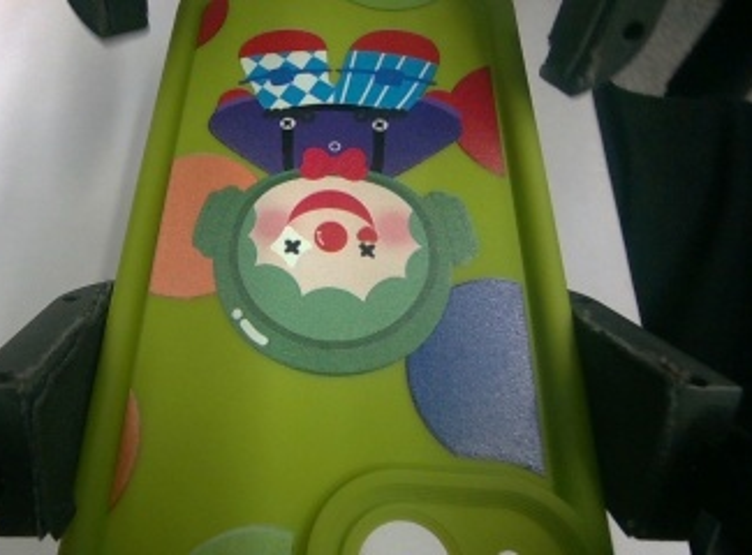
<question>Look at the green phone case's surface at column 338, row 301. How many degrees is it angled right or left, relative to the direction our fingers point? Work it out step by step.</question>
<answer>Normal (right, down, forward): [0.11, -0.38, -0.92]
Fingers: [-0.19, -0.30, 0.93]
Result: Left by 5 degrees</answer>
